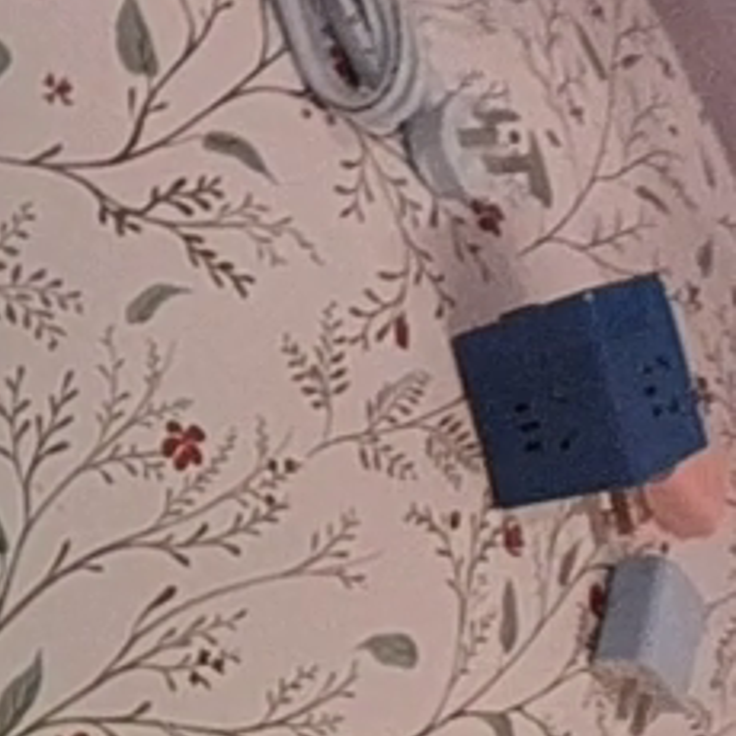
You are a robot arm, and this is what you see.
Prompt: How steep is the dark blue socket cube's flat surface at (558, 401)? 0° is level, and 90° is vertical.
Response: 90 degrees

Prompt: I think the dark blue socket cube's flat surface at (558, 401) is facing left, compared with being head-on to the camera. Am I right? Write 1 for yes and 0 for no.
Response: 1

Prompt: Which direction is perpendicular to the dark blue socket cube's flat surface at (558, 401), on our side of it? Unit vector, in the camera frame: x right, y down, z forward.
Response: x=-0.64, y=0.18, z=-0.75

